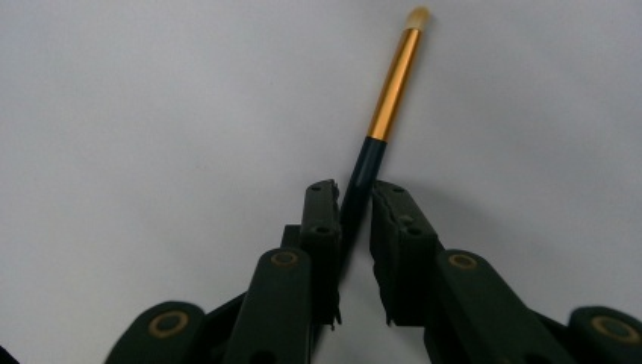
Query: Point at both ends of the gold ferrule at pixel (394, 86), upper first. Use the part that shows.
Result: (414, 28) and (376, 139)
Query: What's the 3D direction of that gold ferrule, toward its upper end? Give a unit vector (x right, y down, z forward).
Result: (0.31, -0.94, -0.11)
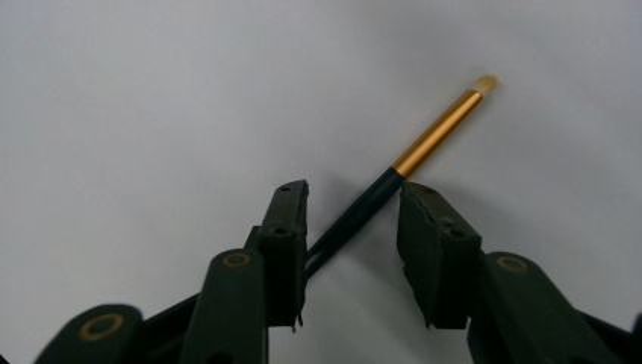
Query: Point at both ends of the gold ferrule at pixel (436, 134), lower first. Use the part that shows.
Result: (398, 172) and (478, 92)
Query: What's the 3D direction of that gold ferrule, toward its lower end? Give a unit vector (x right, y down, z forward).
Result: (-0.68, 0.72, 0.18)
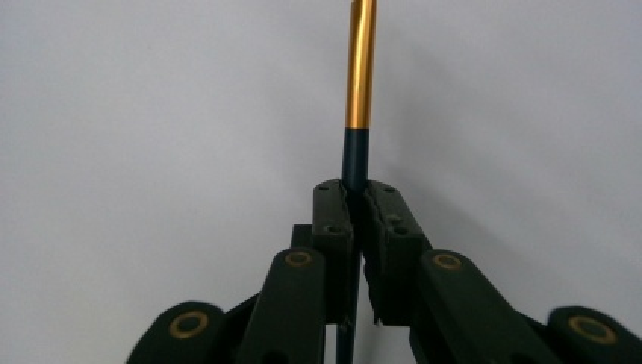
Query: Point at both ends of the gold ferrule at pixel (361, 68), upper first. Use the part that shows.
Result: (365, 0) and (356, 128)
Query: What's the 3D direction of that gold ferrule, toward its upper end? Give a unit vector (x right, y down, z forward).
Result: (0.04, -0.97, -0.24)
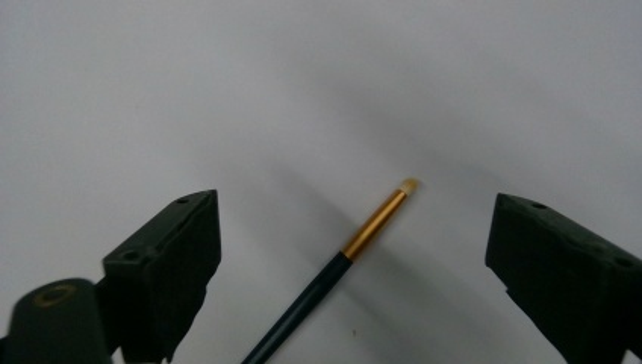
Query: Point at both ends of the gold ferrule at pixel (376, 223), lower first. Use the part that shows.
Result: (347, 256) and (405, 189)
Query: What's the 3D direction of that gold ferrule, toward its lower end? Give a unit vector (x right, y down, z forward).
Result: (-0.65, 0.76, -0.03)
